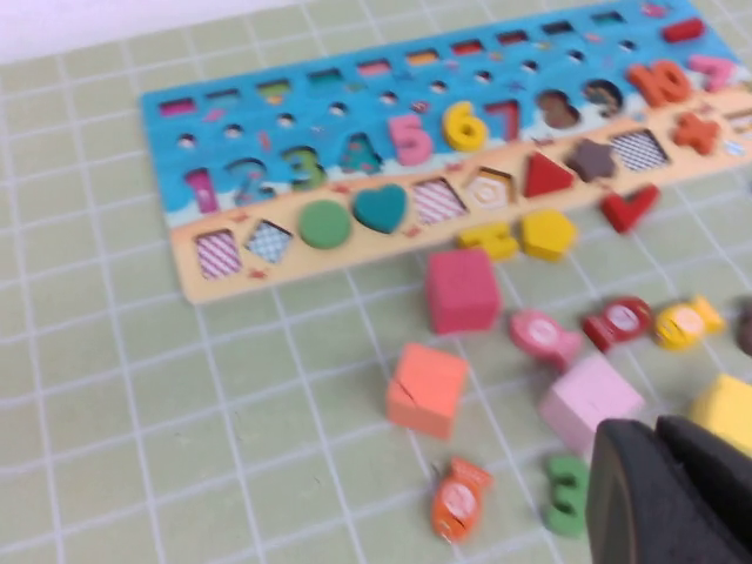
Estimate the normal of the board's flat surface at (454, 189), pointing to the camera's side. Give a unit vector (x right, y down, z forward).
(0.03, -0.53, -0.85)
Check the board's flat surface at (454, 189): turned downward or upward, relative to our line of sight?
Upward
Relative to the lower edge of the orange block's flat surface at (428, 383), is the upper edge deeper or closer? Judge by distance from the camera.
Deeper
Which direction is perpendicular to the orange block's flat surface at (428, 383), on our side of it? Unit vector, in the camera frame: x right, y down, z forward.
(0.00, -0.51, -0.86)
